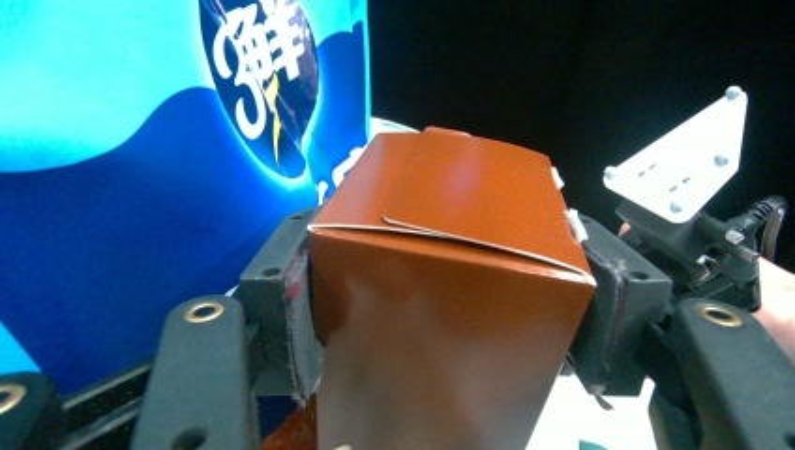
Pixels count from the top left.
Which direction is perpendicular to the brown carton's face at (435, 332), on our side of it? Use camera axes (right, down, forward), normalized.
(-0.12, 0.45, -0.89)
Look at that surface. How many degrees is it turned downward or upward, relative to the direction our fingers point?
9 degrees down
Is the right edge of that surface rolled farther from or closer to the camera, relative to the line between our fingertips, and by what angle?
7 degrees closer
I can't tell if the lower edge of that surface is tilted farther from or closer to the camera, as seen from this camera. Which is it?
farther
